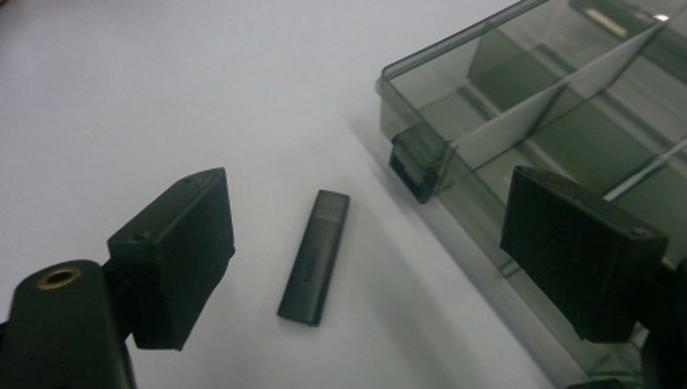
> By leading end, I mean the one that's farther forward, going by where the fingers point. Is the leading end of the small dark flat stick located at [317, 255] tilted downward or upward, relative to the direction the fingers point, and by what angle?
46 degrees up
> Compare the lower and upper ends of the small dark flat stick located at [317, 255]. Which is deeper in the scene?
upper
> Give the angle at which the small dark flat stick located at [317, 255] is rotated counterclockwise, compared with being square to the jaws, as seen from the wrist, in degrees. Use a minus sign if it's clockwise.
-19
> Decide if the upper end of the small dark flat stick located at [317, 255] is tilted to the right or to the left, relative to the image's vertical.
right
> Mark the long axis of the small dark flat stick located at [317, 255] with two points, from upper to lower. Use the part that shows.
[335, 191] and [297, 322]
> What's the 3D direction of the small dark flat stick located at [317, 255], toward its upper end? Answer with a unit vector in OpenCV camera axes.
(0.24, -0.87, 0.44)
